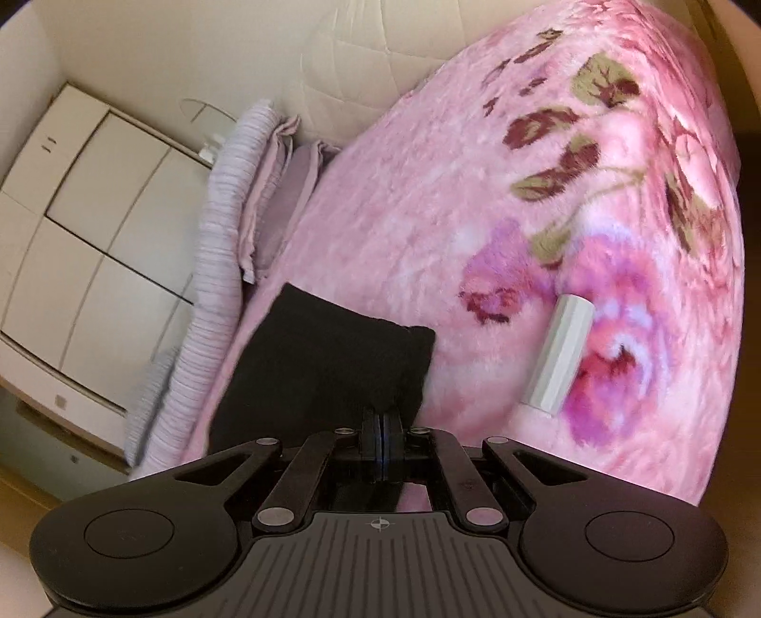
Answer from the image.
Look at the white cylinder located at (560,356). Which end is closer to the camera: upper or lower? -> Lower.
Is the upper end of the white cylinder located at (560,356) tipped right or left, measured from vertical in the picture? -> Right.
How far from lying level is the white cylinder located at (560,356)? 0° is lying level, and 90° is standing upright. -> 0 degrees.
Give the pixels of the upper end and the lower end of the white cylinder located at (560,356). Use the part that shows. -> (580,297) and (536,413)
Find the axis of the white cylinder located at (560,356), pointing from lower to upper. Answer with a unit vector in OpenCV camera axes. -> (0.42, -0.90, 0.11)
